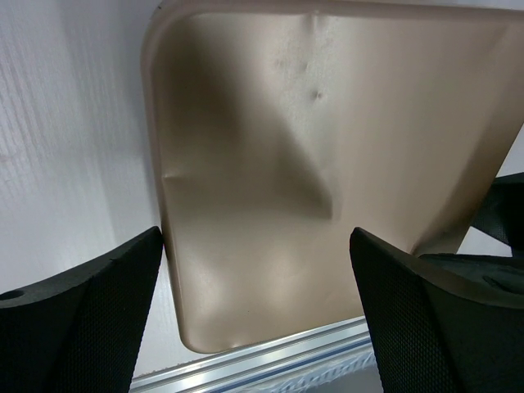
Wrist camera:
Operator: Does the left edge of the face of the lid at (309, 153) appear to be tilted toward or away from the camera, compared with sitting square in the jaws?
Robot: Toward
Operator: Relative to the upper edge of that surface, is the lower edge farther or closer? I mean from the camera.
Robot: Farther
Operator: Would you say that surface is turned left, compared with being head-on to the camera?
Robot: No
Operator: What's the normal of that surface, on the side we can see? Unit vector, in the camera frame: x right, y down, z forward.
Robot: [0.30, 0.53, -0.80]
